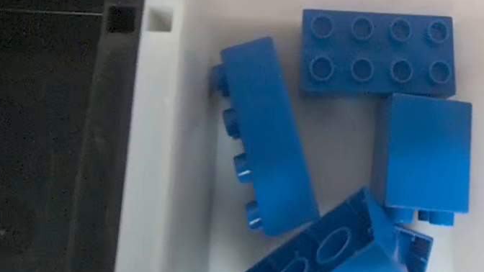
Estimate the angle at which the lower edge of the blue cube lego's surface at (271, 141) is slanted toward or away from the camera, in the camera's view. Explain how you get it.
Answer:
Normal (right, down, forward): (-0.16, -0.07, -0.99)
Result: 3° toward.
